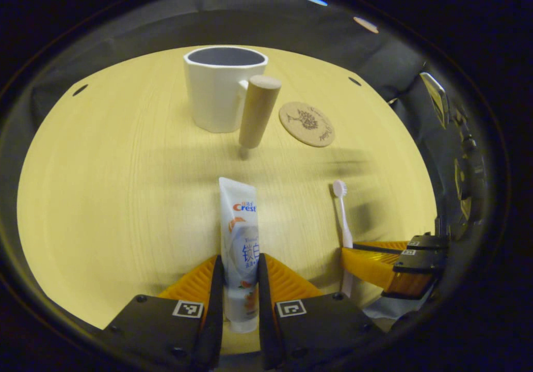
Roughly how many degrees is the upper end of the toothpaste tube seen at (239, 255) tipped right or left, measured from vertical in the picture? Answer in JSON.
{"direction": "left", "degrees": 3}
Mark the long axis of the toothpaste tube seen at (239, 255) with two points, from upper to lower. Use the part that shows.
(236, 176) and (243, 332)
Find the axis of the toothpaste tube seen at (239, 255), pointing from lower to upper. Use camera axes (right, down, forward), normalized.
x=-0.07, y=-0.98, z=0.20
